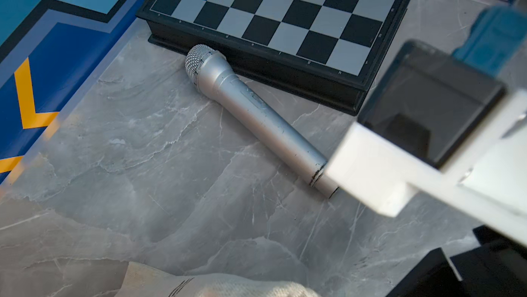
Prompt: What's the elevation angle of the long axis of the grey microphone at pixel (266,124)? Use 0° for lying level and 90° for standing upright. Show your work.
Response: Ends: right (337,188); left (187,54)
Axis, left to right (right, down, forward): [0.72, 0.61, -0.35]
Up: [-0.07, -0.51, -0.86]
Result: 3 degrees

